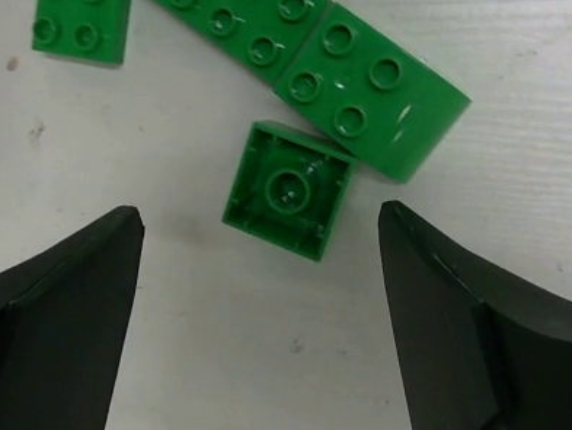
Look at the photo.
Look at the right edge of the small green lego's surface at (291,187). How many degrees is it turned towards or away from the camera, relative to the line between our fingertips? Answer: towards the camera by 19 degrees
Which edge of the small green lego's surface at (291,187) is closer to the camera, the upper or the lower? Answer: the upper edge
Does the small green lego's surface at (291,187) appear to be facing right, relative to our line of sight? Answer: nope
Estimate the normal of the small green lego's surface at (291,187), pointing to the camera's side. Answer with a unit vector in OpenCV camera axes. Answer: (-0.32, 0.21, -0.92)
